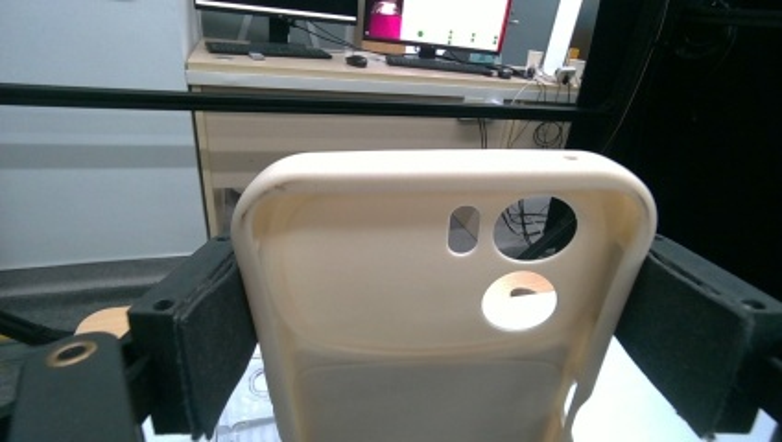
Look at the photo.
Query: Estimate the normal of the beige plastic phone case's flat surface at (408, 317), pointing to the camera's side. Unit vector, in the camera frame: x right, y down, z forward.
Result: (0.06, 0.38, -0.92)
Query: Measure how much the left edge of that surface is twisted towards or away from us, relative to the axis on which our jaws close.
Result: towards us by 4°
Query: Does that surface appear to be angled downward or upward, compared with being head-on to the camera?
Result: downward
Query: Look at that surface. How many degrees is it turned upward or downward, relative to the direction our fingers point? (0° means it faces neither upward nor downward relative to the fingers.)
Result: downward by 4°
